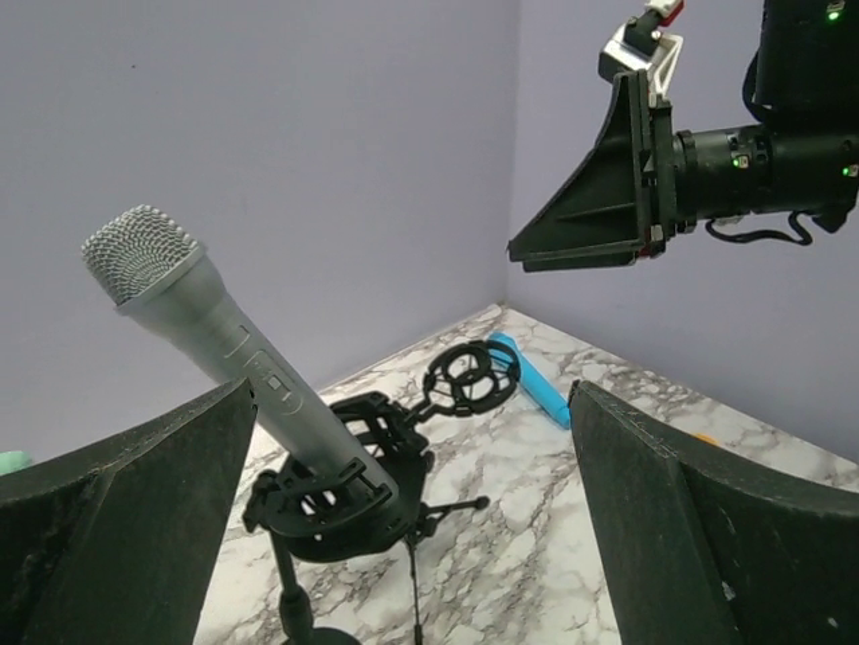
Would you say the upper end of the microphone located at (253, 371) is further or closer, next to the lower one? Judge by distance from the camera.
Closer.
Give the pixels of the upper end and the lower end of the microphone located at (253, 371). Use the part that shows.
(108, 223) and (385, 502)
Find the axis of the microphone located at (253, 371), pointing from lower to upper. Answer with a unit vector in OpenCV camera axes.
x=-0.53, y=-0.72, z=-0.44
